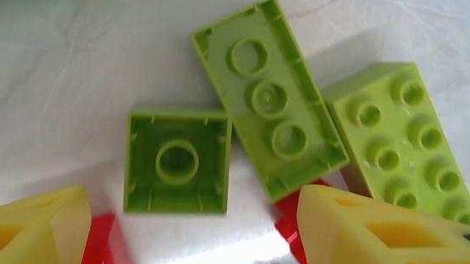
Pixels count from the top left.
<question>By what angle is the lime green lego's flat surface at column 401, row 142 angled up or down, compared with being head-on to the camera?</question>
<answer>14° down</answer>
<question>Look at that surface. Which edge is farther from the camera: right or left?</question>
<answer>right</answer>
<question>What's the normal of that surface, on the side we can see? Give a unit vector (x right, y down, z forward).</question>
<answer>(0.20, 0.20, -0.96)</answer>
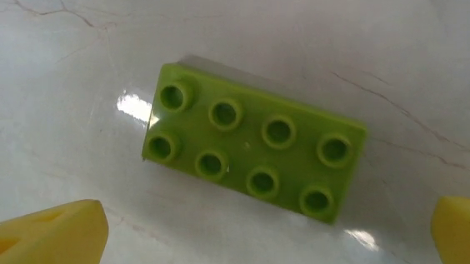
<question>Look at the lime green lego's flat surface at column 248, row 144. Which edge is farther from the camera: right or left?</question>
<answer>left</answer>
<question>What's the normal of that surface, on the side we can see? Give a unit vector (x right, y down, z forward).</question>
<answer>(-0.25, 0.23, -0.94)</answer>
